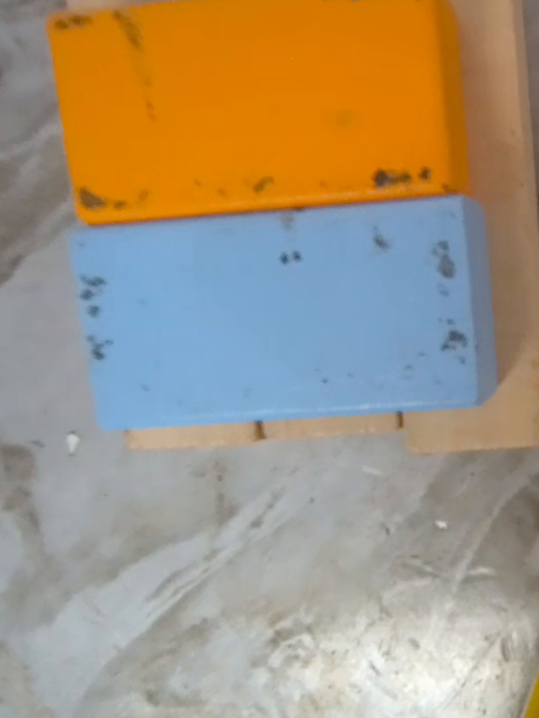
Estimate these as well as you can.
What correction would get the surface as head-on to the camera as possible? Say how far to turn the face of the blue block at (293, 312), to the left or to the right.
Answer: Turn it to the right by 27 degrees
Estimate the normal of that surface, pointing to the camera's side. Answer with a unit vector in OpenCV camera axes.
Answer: [-0.48, 0.10, -0.87]
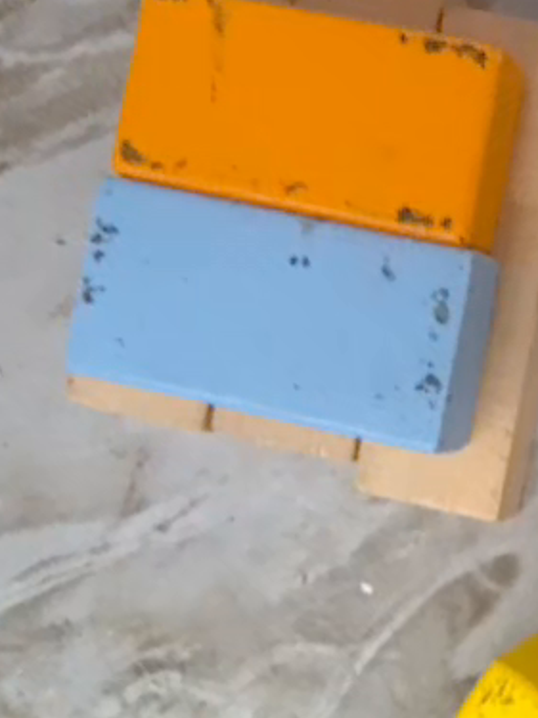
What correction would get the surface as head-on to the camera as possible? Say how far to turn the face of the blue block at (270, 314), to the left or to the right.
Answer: Turn it to the right by 24 degrees
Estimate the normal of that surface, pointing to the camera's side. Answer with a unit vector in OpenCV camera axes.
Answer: [-0.41, -0.05, -0.91]
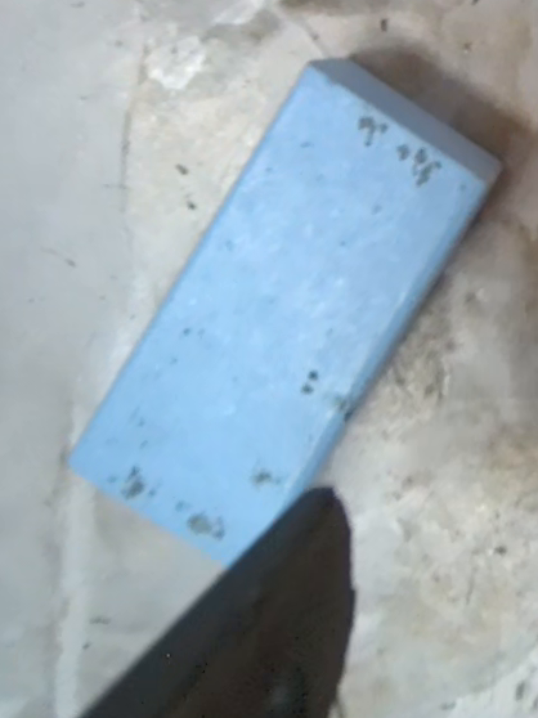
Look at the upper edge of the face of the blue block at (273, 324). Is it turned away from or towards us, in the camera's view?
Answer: Towards us
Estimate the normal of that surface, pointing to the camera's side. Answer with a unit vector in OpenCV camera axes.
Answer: [-0.37, 0.32, -0.88]
